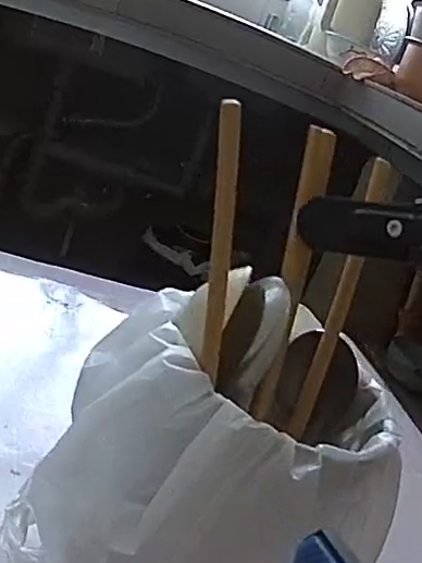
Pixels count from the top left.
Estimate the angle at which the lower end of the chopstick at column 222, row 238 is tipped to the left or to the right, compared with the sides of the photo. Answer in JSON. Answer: {"direction": "left", "degrees": 5}
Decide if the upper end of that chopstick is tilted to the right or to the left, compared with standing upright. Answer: Left.
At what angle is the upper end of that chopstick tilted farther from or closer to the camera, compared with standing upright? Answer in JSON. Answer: {"direction": "farther", "degrees": 2}
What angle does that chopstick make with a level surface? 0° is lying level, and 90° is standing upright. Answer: 72°.
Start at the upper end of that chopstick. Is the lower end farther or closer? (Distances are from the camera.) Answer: Farther.
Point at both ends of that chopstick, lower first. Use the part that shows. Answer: column 207, row 378 and column 231, row 98
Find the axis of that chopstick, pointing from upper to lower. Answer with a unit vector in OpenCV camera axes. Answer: [-0.10, 0.95, 0.29]
